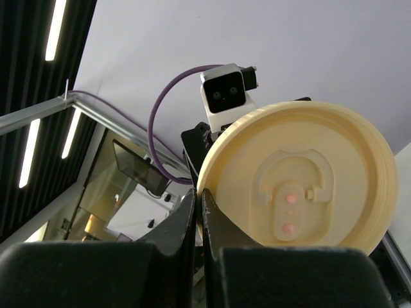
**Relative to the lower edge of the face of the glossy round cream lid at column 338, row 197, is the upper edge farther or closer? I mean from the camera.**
Closer

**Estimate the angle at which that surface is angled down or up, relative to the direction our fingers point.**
36 degrees up

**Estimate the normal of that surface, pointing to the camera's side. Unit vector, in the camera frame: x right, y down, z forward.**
(-0.01, 0.24, -0.97)

